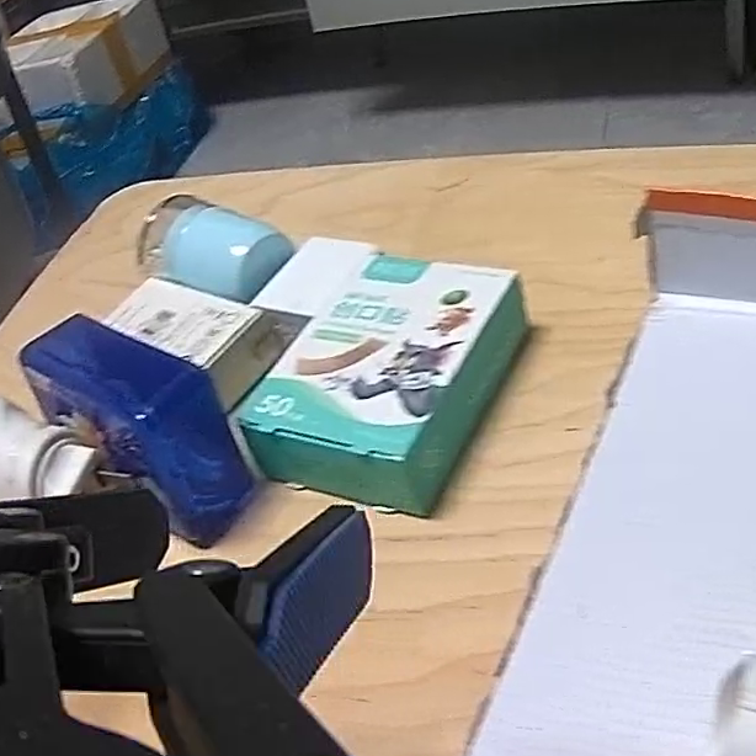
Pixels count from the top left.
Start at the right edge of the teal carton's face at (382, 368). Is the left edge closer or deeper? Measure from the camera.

deeper

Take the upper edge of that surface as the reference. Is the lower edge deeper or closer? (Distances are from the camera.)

closer

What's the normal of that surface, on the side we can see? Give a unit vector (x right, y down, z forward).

[-0.25, -0.72, -0.64]

